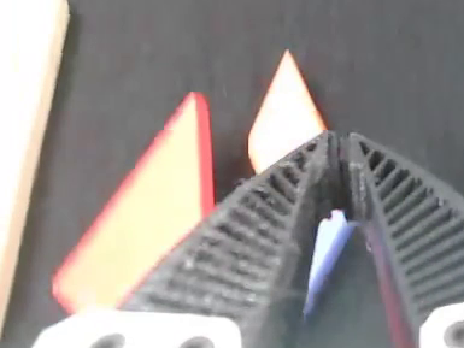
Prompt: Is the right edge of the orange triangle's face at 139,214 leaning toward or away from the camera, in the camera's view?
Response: Toward

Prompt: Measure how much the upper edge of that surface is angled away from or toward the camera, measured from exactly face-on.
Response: Away by 13°

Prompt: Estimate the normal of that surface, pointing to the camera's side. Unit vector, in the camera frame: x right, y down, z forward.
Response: (-0.25, -0.26, -0.93)

